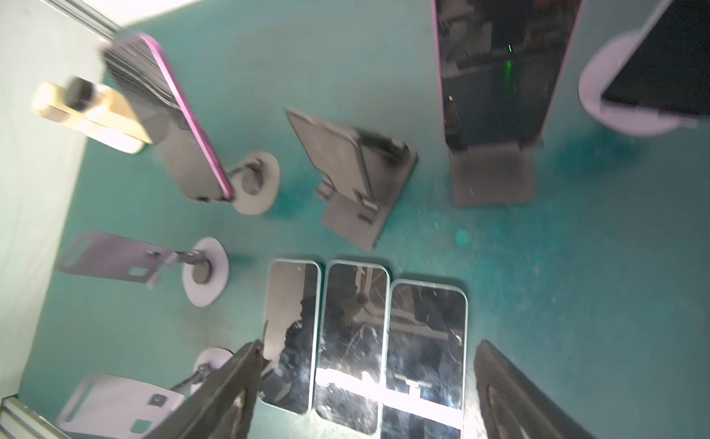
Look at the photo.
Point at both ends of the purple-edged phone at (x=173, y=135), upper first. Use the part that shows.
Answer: (x=117, y=37) and (x=215, y=208)
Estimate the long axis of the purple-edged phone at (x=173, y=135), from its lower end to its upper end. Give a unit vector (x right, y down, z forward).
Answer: x=-0.21, y=-0.81, z=-0.54
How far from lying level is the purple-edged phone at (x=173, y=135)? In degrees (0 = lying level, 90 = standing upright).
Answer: 45°
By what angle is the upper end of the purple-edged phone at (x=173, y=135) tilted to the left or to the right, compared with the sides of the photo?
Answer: 30° to the left
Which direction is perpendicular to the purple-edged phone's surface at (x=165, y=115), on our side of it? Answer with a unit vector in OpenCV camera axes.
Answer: x=-0.31, y=0.58, z=-0.75
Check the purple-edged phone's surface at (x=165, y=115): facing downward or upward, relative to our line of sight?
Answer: Downward
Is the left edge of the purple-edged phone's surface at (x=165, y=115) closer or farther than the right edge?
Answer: Farther
